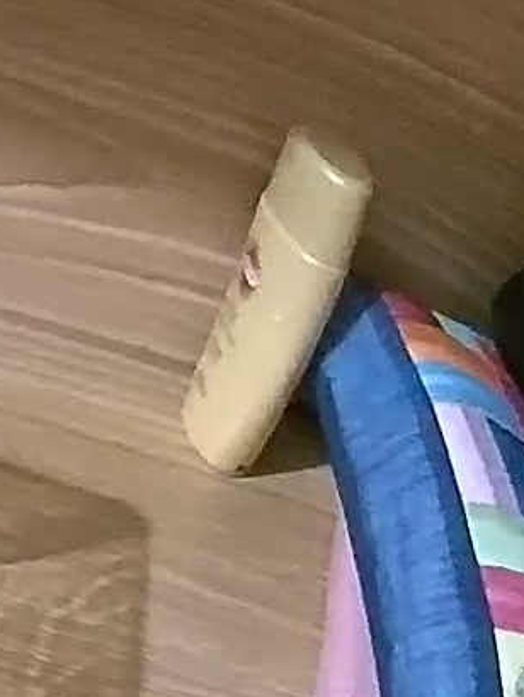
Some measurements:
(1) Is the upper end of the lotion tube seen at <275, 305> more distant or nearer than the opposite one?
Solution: nearer
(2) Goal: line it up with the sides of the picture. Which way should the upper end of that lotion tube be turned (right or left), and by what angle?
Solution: turn it 21° left
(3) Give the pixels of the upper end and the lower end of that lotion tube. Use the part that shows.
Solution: <331, 140> and <207, 466>
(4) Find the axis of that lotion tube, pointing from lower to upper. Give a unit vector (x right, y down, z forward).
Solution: (0.38, -0.81, -0.45)
